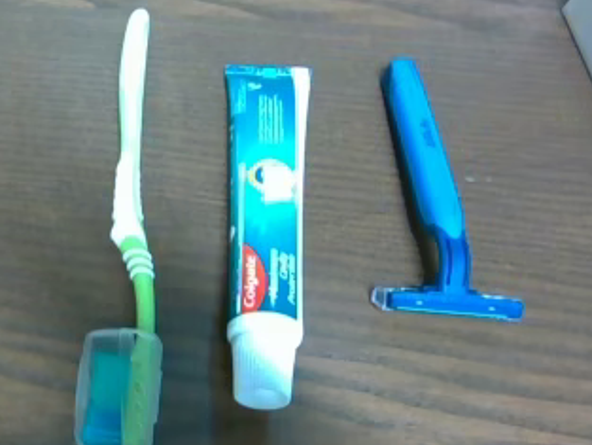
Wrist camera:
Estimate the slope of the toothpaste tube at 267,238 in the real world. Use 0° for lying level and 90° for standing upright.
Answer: 2°.
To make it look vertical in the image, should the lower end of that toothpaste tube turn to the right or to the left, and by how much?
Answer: Turn it right by 2°.
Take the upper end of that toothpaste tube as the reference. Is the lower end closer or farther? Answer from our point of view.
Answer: Closer.
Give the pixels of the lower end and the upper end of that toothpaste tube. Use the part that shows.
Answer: 260,408 and 272,62
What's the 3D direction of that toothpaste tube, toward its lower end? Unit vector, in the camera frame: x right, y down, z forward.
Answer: (0.01, 0.79, -0.61)
